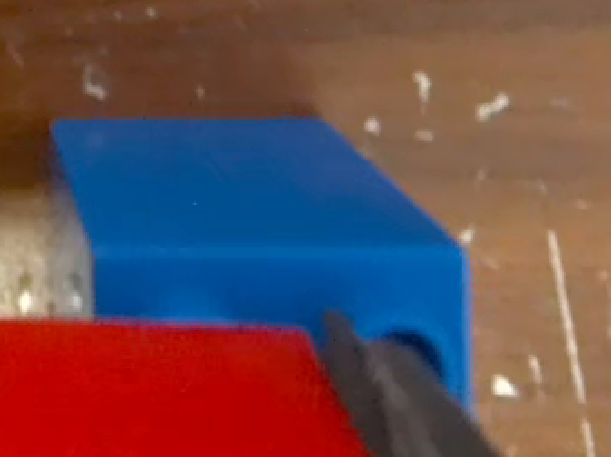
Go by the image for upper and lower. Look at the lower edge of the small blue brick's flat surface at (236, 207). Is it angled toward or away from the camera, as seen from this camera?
Toward the camera.

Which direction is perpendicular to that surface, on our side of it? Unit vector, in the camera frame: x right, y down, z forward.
[0.06, -0.92, -0.38]

